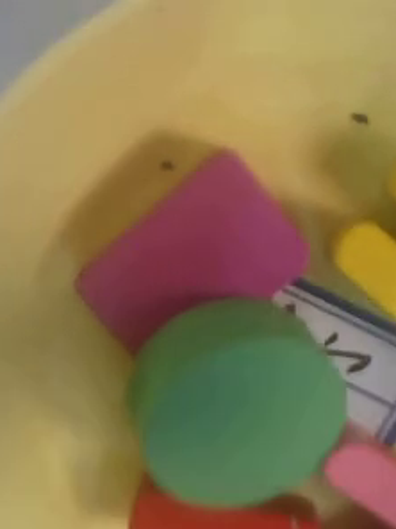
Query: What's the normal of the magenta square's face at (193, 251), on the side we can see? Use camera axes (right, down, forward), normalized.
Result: x=0.01, y=0.11, z=-0.99
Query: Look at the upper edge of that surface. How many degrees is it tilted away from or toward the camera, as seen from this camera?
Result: Toward by 6 degrees.
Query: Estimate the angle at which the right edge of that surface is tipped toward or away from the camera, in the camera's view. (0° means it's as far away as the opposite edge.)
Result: Away by 1 degree.
